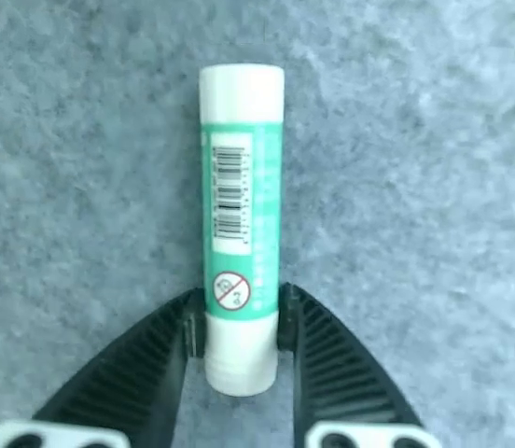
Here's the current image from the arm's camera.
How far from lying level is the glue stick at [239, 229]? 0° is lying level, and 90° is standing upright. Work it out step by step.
Ends: lower [238, 396]; upper [239, 63]
Axis, upper to lower (right, down, forward): x=-0.01, y=0.97, z=0.23
Up: x=0.00, y=0.24, z=-0.97
Result: 0°
